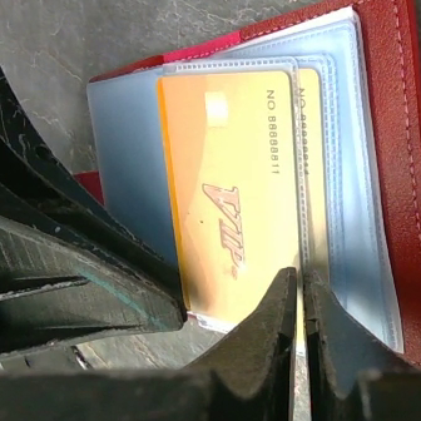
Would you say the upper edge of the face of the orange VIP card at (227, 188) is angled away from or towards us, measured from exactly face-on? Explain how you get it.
Normal (right, down, forward): [-0.69, 0.25, -0.68]
Result: towards
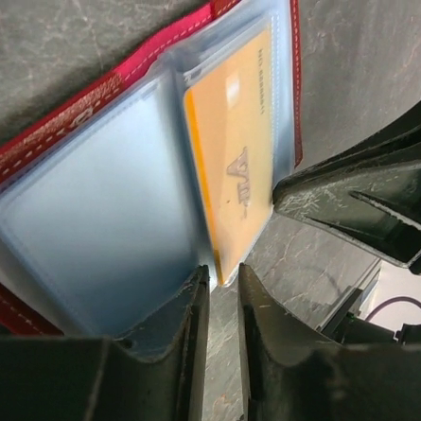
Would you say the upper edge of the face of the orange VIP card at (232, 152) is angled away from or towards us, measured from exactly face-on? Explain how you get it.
Normal (right, down, forward): [0.85, 0.22, -0.48]
Result: towards
